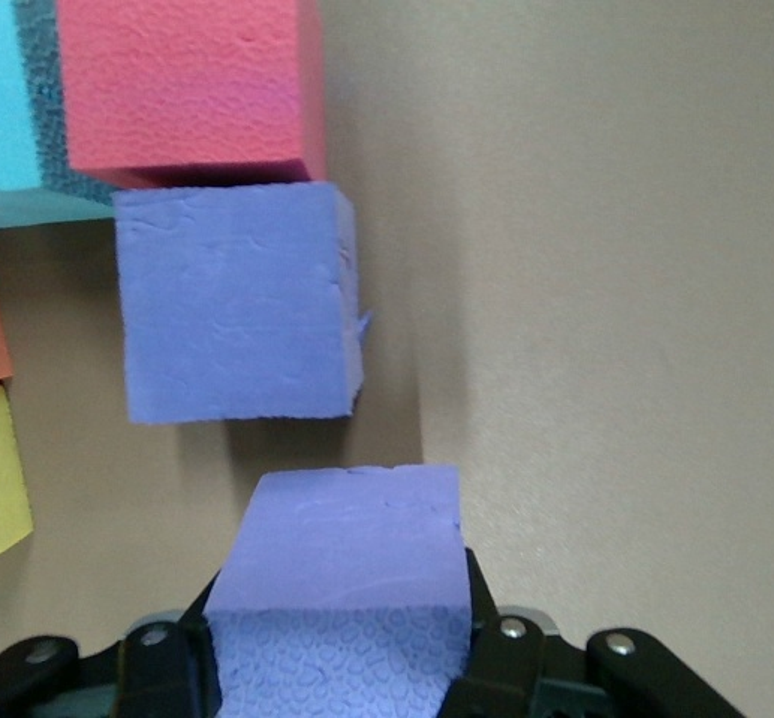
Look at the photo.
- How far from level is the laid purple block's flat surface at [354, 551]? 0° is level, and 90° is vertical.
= 79°.
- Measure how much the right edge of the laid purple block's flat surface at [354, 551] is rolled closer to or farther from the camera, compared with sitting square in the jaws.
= Closer by 2°.
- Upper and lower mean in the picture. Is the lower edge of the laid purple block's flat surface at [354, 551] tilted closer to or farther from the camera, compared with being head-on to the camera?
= Closer.
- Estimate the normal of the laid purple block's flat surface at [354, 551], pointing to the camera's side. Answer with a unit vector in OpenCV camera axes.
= [-0.05, -0.95, -0.31]
